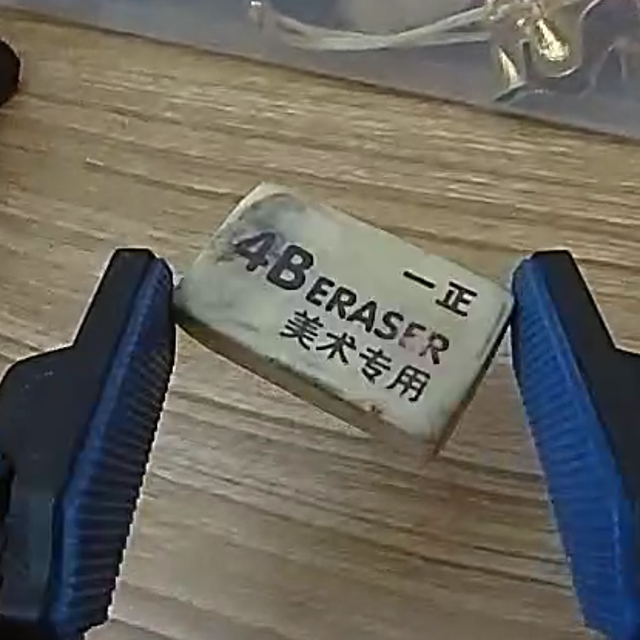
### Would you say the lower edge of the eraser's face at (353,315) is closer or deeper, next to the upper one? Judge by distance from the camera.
closer

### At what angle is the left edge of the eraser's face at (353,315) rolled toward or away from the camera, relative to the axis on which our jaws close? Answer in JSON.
{"direction": "away", "degrees": 2}

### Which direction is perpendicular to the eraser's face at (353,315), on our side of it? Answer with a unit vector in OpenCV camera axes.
(-0.05, -0.43, -0.90)

